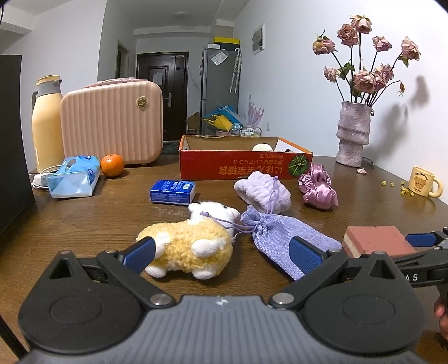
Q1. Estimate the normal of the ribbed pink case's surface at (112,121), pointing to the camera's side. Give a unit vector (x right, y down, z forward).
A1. x=0.24, y=0.36, z=-0.90

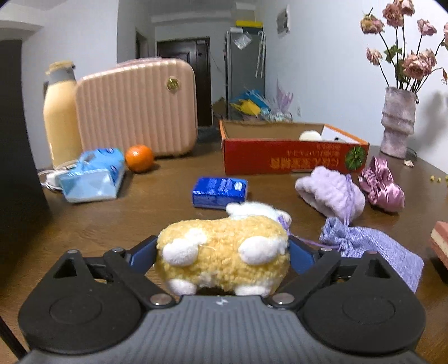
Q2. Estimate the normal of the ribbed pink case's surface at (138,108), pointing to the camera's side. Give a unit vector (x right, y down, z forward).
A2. x=0.13, y=0.42, z=-0.90

